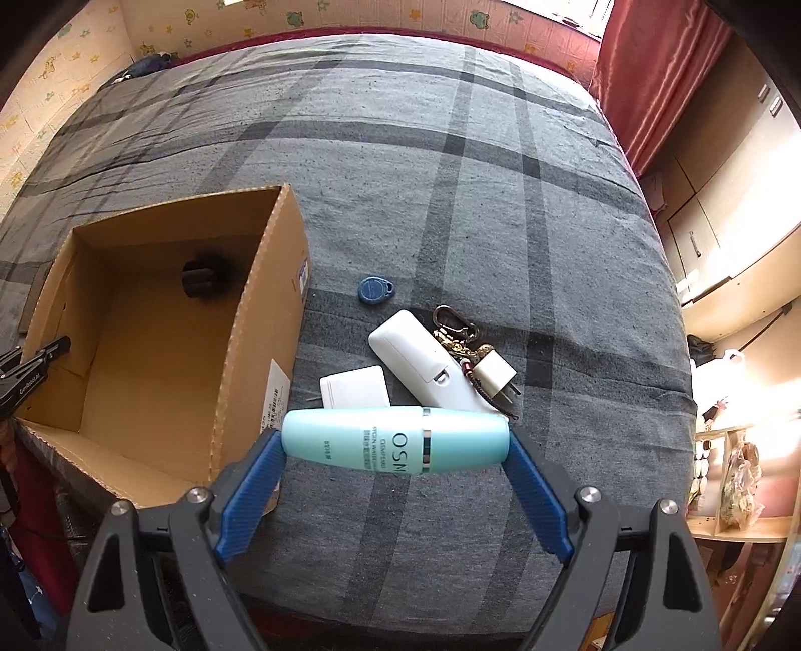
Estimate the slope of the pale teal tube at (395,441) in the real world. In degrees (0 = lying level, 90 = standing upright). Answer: 4 degrees
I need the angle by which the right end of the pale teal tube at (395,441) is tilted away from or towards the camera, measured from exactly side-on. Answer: towards by 2 degrees
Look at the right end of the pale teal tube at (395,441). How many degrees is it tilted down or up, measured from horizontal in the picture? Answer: down by 2 degrees
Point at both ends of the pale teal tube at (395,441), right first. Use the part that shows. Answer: (509,439) and (281,433)
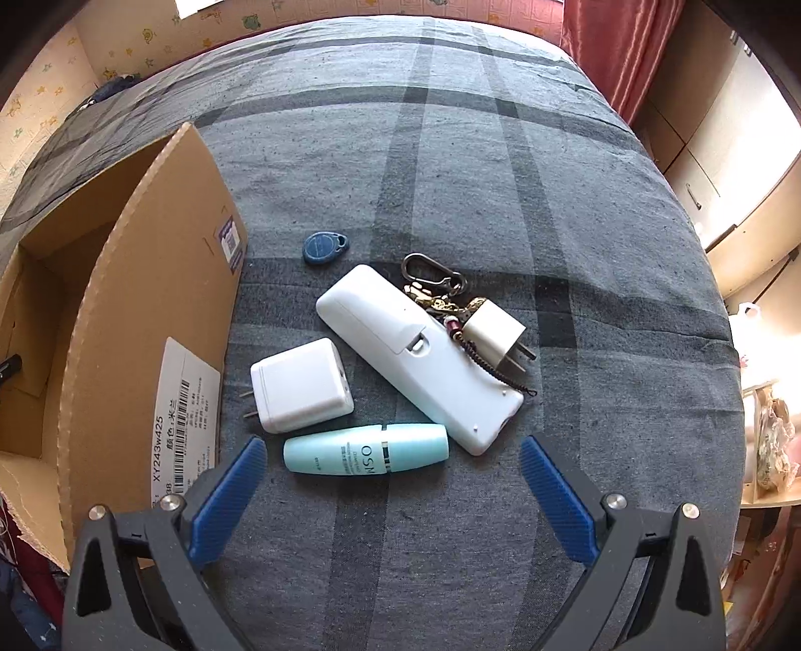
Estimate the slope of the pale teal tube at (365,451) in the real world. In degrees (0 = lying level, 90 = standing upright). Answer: 1 degree
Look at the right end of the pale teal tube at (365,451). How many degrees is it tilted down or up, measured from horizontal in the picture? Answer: up by 6 degrees
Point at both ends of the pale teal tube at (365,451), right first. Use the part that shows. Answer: (447,440) and (283,456)
